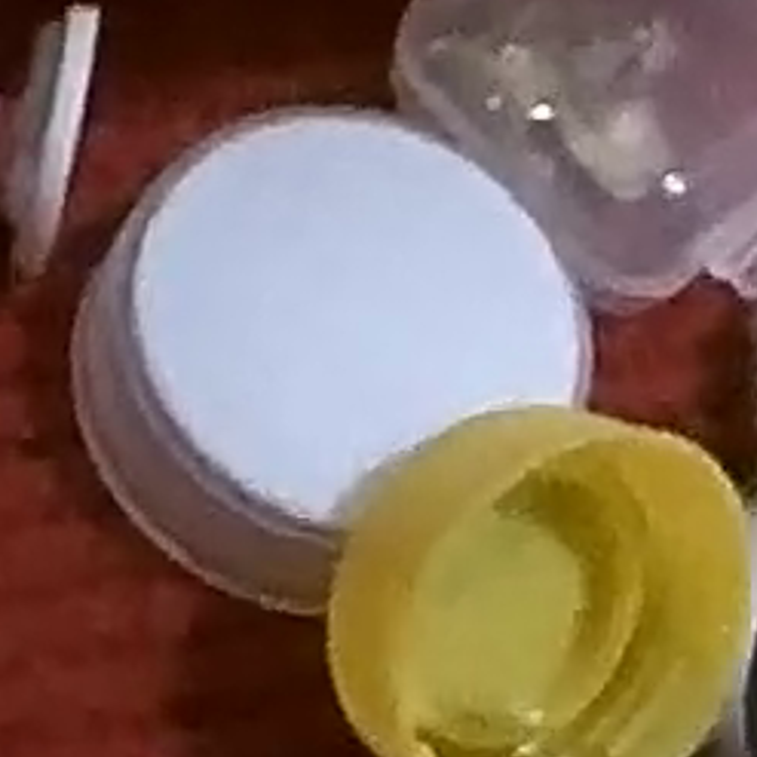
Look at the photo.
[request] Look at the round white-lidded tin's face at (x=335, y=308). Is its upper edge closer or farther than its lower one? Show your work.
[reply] Normal (right, down, forward): [0.30, -0.44, -0.85]
Result: Farther
